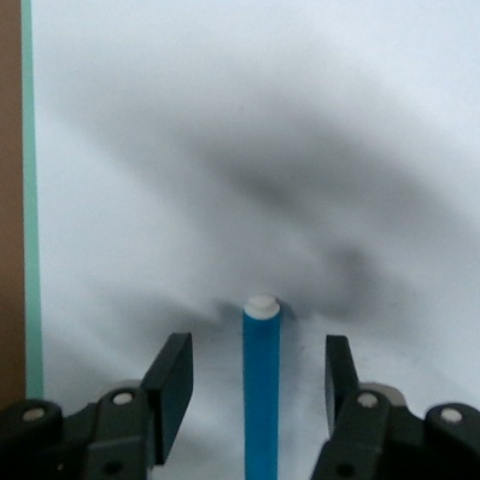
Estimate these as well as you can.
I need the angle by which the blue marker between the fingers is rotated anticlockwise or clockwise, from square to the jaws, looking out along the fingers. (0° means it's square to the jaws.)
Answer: Clockwise by 2 degrees
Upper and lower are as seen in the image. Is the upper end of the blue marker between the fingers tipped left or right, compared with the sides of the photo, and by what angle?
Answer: 0 degrees
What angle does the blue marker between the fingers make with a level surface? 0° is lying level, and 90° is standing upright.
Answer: 0 degrees
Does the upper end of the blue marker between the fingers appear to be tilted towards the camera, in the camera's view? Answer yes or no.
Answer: Yes
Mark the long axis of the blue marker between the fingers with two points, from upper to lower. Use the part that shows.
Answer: [261, 296] and [261, 479]
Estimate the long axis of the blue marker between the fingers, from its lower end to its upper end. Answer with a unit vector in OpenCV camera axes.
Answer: (-0.01, -0.95, -0.30)
